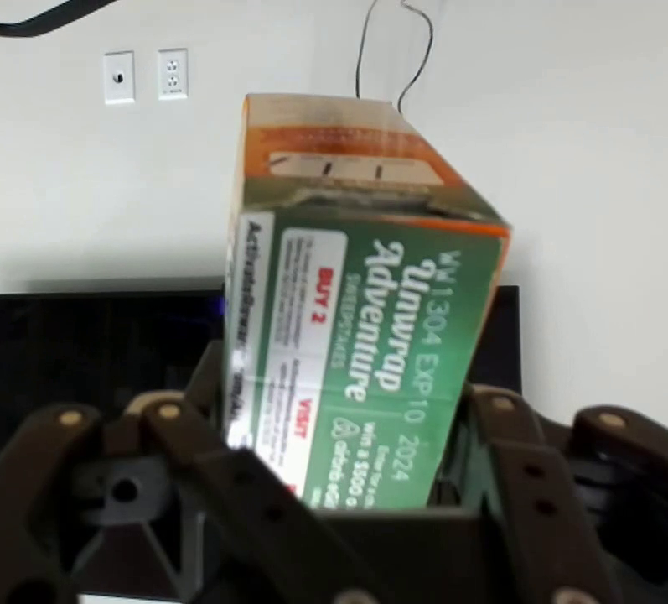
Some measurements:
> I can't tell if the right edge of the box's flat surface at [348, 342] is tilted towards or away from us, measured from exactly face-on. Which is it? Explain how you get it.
Normal (right, down, forward): x=0.17, y=0.45, z=-0.88
Result: away from us
